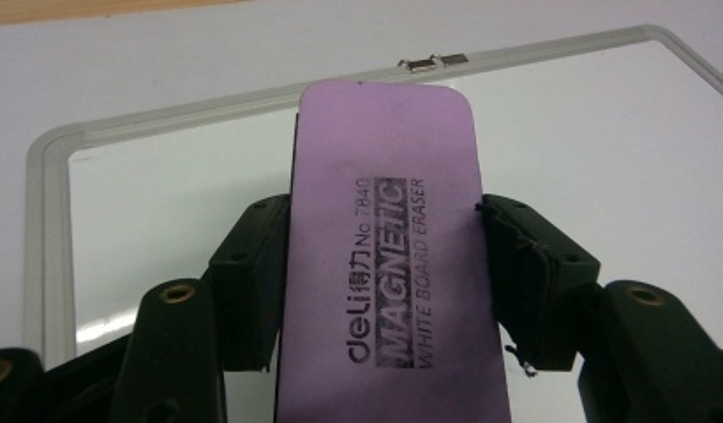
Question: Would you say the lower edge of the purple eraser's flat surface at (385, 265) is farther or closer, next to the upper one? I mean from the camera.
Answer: Closer.

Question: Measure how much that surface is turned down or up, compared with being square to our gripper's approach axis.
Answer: 40° up.

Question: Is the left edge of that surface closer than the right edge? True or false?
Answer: True.

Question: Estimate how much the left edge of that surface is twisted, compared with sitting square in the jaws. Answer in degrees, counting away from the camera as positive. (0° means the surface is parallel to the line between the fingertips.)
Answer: -4

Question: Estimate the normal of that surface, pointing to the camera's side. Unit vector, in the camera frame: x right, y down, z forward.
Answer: [0.10, -0.37, -0.92]

